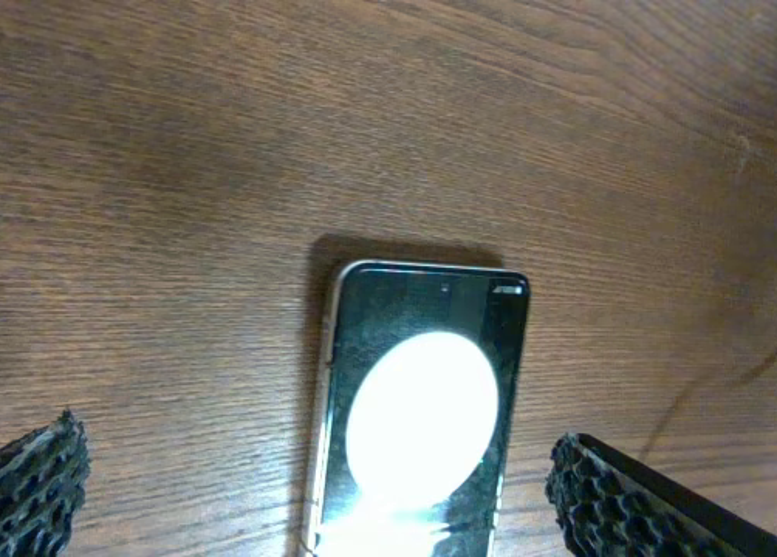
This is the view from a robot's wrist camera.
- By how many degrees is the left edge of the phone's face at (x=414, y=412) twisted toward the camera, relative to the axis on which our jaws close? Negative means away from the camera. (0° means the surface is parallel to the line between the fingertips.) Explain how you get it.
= Normal (right, down, forward): [0.53, 0.14, -0.84]
Line between the fingertips: [0.99, 0.01, 0.12]
Result: 25
